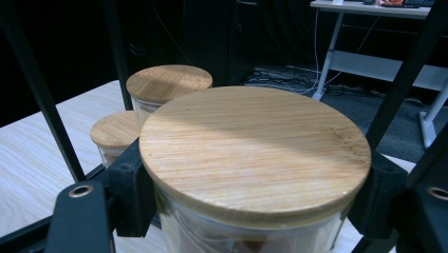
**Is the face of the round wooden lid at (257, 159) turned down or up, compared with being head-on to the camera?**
Up

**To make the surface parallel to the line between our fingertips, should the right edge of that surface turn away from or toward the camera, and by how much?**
Turn it toward the camera by 1°

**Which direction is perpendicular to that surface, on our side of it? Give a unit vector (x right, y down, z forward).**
x=0.02, y=-0.83, z=-0.55

